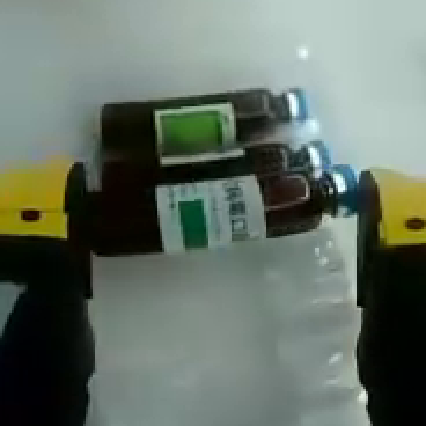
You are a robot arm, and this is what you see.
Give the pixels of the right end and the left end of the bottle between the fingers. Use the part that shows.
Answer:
column 358, row 189 and column 88, row 226
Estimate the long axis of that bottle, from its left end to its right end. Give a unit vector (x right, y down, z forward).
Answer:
[0.99, -0.14, 0.00]
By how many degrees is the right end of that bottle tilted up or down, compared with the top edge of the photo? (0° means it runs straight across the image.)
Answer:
8 degrees up
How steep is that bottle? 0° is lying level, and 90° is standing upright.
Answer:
3 degrees
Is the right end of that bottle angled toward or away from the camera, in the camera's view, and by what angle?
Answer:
1 degree away
